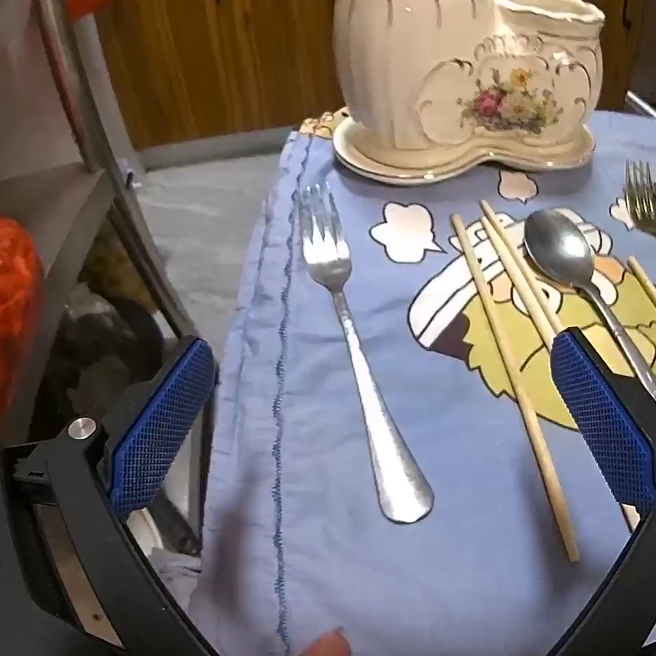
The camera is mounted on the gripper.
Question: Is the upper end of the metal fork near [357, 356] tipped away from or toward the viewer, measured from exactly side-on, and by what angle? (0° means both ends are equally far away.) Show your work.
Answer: Ends: upper [308, 186]; lower [413, 522]
Axis, lower to upper (right, down, forward): [-0.21, -0.80, 0.56]
Result: 36 degrees away

